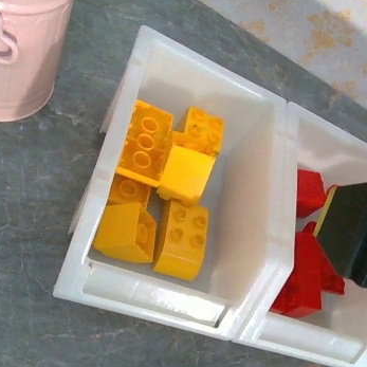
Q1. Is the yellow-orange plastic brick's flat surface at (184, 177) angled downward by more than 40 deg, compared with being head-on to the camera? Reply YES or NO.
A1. NO

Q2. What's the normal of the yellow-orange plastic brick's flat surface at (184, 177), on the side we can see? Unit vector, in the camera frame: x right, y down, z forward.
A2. x=0.07, y=0.40, z=-0.91

